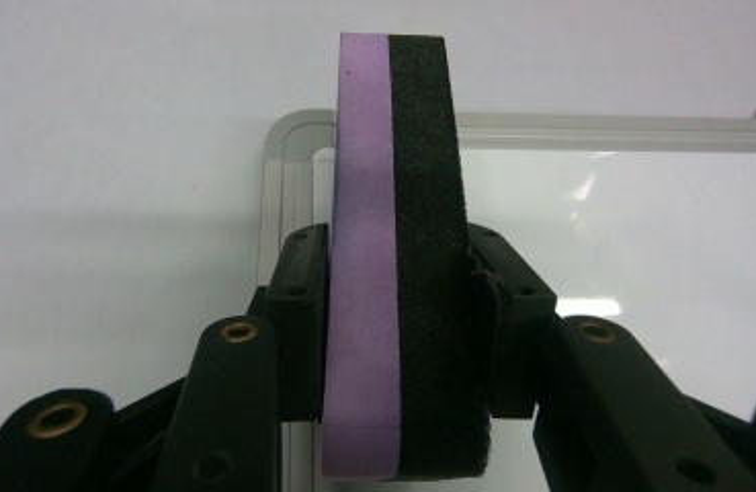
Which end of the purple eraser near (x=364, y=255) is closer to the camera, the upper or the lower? The lower end
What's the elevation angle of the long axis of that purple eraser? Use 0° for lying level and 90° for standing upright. 9°
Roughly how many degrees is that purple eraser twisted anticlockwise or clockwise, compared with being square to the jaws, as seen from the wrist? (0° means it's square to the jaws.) 1° clockwise
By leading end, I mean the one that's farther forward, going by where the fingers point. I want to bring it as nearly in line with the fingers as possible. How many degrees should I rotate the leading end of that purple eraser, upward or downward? Turn it 53° downward
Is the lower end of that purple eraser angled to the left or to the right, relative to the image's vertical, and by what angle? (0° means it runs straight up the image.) 0°
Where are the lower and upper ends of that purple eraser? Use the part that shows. (x=363, y=479) and (x=366, y=35)
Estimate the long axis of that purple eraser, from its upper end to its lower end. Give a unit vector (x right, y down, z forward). x=0.00, y=0.95, z=-0.32
